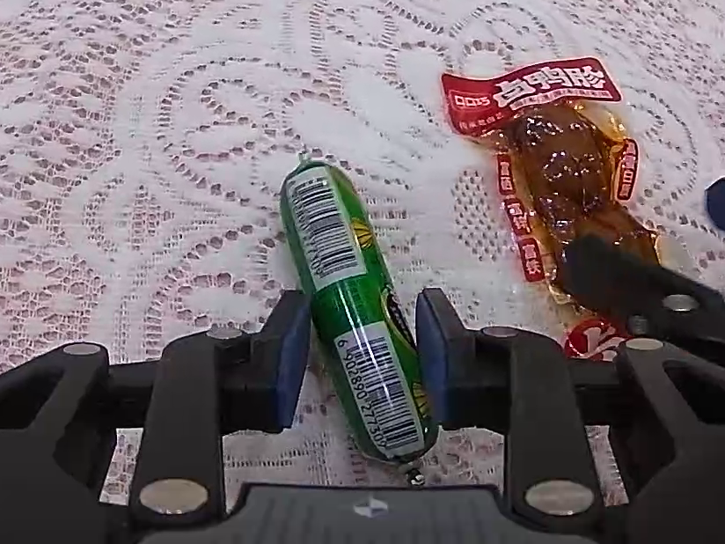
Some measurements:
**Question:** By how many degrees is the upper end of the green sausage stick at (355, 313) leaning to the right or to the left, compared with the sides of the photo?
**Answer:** left by 19°

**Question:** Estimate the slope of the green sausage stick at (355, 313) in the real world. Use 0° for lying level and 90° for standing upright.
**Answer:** 2°

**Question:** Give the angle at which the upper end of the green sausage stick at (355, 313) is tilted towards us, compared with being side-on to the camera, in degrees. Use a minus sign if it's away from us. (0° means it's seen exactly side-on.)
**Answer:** -22

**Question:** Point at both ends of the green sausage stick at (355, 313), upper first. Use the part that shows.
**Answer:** (305, 161) and (408, 462)

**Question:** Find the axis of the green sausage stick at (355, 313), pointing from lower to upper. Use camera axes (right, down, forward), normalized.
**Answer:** (-0.30, -0.86, 0.40)

